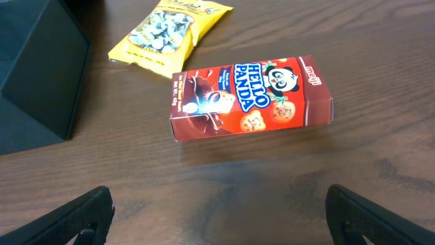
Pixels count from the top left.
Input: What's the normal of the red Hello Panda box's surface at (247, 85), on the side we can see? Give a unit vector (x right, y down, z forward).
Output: (-0.10, -0.55, -0.83)
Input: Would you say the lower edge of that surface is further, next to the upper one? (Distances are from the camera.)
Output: nope
